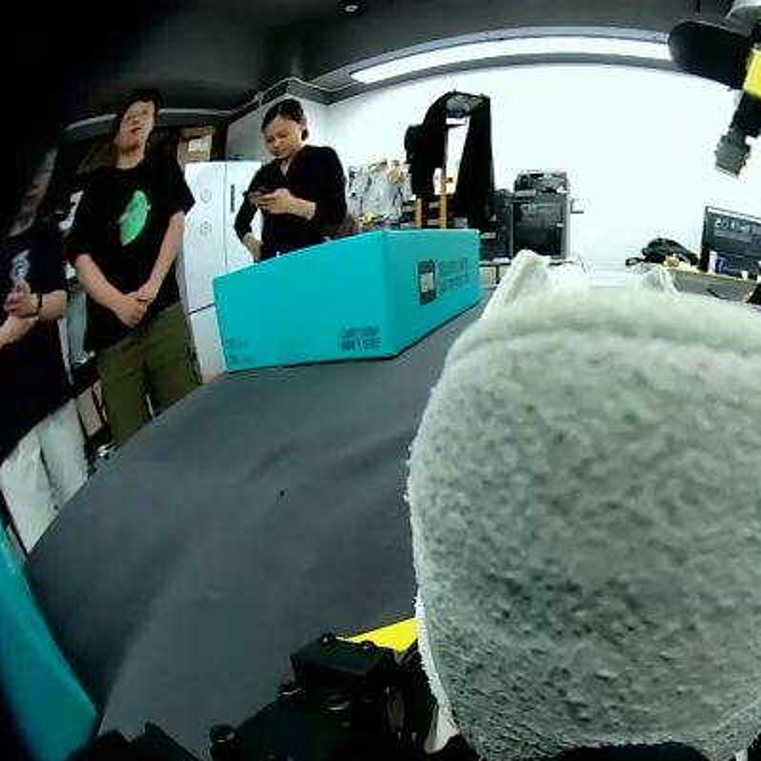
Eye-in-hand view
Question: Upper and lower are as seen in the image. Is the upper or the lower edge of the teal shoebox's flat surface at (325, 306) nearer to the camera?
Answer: Upper.

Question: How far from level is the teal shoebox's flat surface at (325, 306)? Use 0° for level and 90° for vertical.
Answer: 90 deg.

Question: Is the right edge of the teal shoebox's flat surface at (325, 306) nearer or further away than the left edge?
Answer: Nearer.

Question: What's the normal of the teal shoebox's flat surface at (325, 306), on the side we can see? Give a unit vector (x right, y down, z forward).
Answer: [-0.47, 0.35, -0.81]

